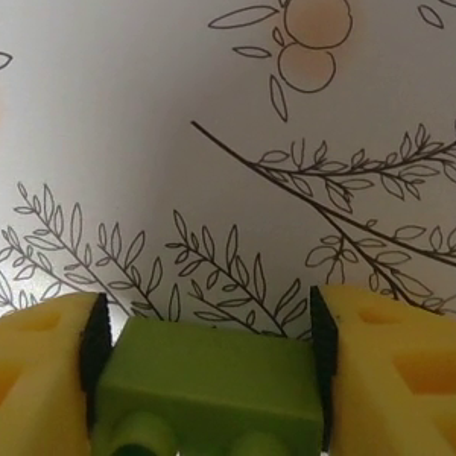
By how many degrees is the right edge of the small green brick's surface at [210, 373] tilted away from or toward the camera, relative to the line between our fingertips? 5° away.
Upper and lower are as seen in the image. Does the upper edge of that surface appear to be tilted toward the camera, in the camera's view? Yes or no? No.
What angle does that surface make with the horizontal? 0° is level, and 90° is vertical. 87°.
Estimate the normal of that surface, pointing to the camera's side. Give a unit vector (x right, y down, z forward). [0.08, -0.91, -0.41]
